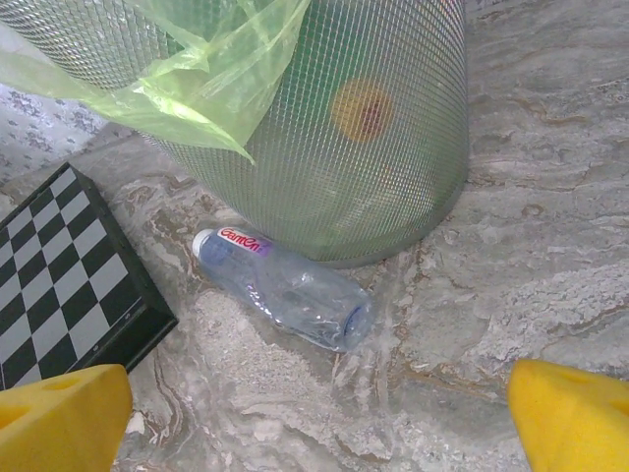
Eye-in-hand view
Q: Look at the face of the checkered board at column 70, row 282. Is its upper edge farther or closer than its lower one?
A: Farther.
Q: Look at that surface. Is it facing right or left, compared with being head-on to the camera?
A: Left.
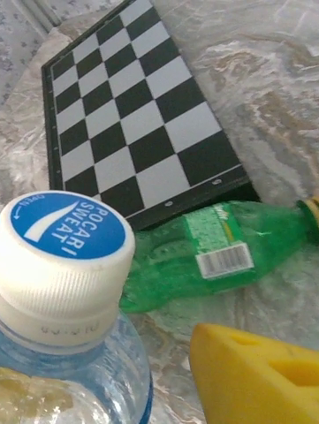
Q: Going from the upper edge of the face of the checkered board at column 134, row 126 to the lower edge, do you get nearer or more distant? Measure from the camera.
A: Nearer.
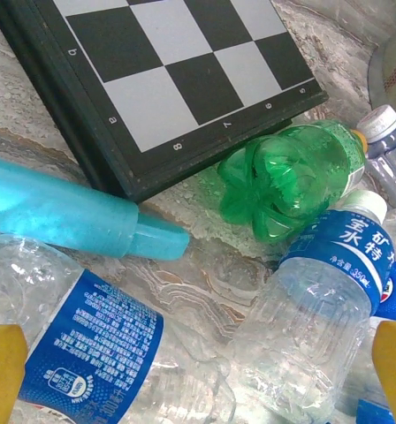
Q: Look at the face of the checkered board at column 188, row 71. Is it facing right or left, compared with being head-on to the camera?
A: Right.
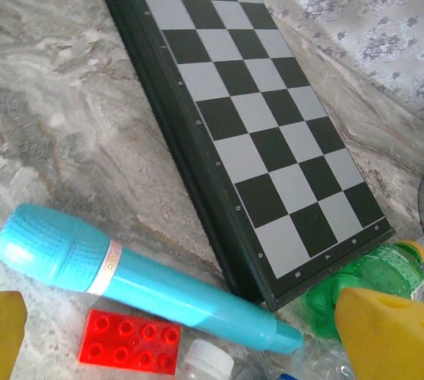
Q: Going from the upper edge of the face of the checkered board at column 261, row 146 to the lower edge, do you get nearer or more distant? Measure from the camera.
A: Nearer.
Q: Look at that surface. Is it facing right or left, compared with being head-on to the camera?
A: Right.
